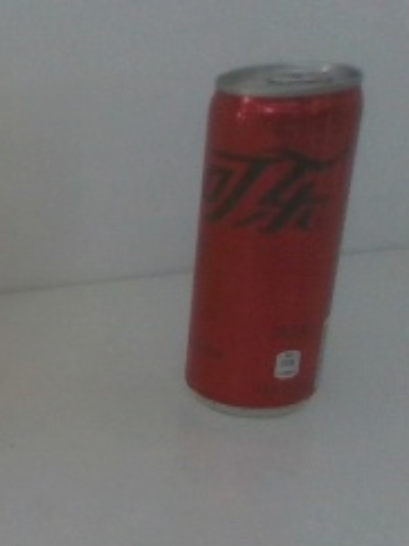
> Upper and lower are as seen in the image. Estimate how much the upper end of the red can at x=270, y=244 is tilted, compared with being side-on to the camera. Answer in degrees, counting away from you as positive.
-26
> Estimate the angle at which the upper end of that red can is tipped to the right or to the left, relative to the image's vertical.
Right by 9°.
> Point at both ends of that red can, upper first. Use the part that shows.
x=297, y=65 and x=243, y=414
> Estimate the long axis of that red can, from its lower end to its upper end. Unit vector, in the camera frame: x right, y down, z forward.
(0.07, -0.89, -0.45)
